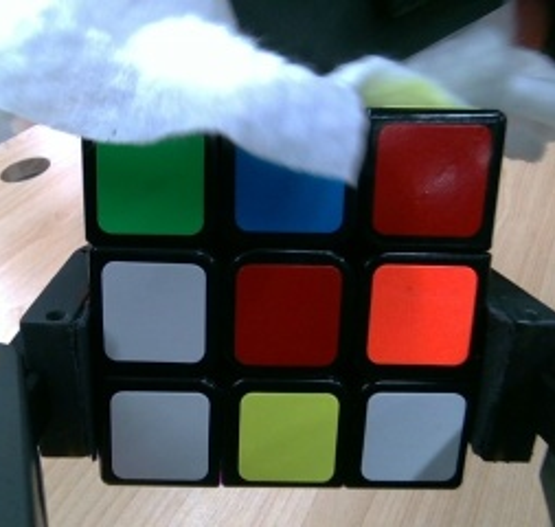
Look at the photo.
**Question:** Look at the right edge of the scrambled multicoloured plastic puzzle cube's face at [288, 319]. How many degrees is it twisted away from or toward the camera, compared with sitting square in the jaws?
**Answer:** Toward by 3 deg.

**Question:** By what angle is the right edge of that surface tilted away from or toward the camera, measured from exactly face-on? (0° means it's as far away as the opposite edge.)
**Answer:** Away by 6 deg.

